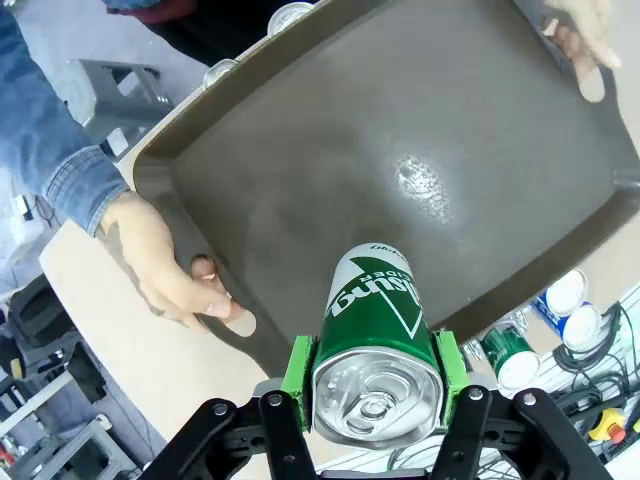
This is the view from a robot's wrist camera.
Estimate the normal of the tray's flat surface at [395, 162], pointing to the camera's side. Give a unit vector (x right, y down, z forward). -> (-0.12, 0.21, -0.97)
